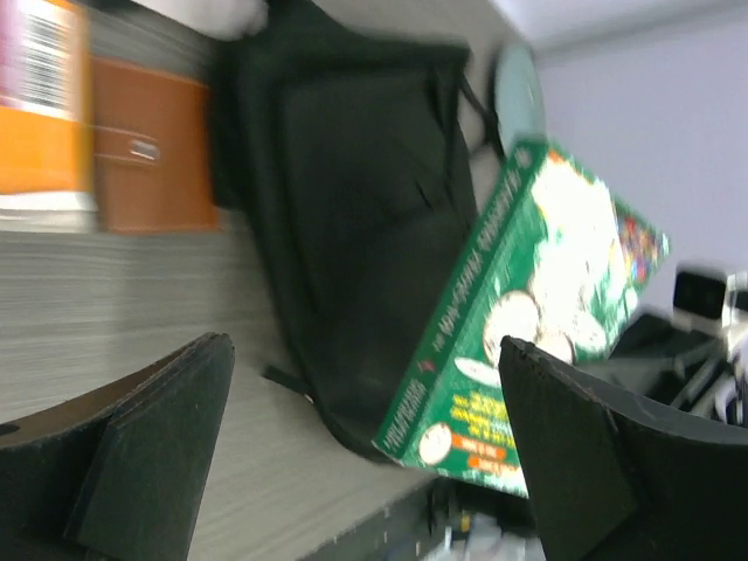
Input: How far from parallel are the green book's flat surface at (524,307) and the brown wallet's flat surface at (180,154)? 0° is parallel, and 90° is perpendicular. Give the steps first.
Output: Normal (right, down, forward): (0.41, 0.18, -0.89)
Other normal: (0.77, 0.05, -0.63)
Result: 27 deg
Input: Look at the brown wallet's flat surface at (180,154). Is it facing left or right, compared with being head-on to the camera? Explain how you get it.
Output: Normal (right, down, forward): (0.77, 0.05, -0.63)
Result: right
